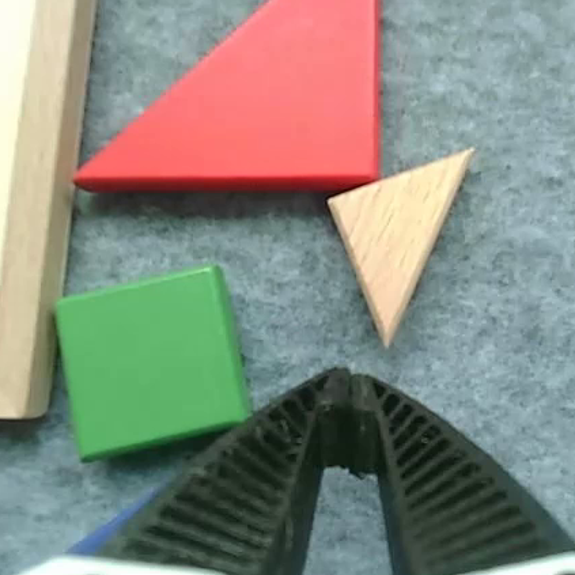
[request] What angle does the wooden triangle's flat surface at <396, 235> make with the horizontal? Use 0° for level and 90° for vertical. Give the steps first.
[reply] Normal (right, down, forward): x=-0.17, y=-0.13, z=-0.98
Up: x=-0.16, y=-0.13, z=-0.98
Result: 0°
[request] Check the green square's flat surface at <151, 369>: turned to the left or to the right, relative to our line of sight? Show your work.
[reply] Normal (right, down, forward): x=-0.17, y=-0.14, z=-0.98
Result: left
